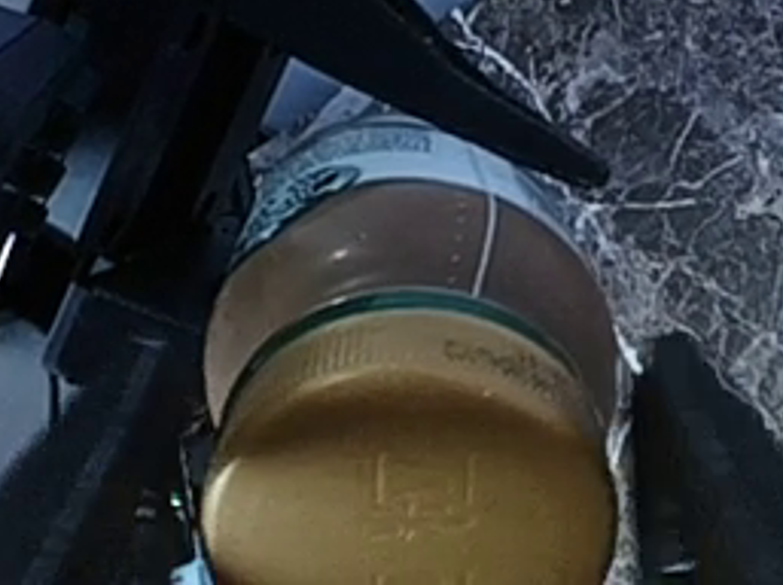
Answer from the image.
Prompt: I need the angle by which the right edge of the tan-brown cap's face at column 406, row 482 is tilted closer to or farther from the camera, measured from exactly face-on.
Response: 1° farther

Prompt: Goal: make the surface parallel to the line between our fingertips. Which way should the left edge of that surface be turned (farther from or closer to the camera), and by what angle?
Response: turn it 2° farther from the camera

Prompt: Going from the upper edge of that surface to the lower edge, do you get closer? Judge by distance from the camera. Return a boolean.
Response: false

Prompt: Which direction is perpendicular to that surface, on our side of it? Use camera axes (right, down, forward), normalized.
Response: x=0.01, y=0.09, z=-1.00

